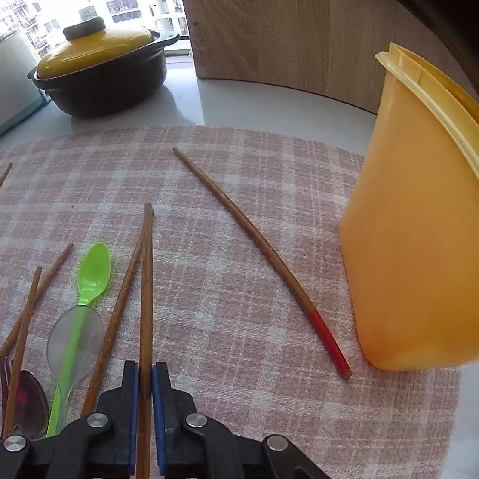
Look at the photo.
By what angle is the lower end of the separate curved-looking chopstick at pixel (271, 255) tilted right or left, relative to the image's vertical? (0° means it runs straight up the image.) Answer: 37° right
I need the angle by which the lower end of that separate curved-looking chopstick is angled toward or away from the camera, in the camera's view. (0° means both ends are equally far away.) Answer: 21° toward the camera
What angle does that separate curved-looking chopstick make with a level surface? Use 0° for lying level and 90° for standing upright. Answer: 0°
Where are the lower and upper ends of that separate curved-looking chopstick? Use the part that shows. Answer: (348, 378) and (173, 148)
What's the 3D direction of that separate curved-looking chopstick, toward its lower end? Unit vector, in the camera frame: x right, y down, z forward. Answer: x=0.58, y=0.72, z=-0.38
